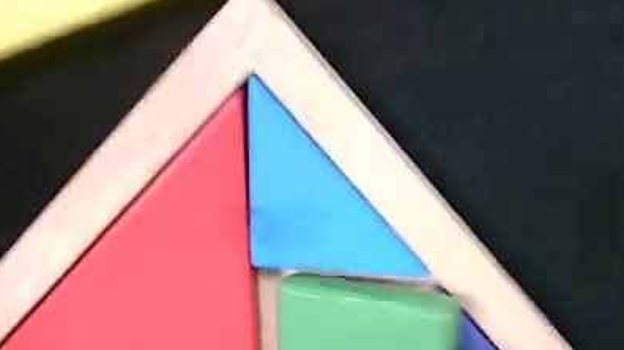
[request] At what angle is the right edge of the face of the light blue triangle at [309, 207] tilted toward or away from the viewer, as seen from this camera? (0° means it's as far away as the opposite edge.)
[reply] toward by 5 degrees
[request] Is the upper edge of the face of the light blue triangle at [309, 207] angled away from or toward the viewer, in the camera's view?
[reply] toward
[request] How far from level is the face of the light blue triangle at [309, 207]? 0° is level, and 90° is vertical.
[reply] 3 degrees
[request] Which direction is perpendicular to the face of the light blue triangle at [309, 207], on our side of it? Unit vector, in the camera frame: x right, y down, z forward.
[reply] (-0.08, 0.18, -0.98)
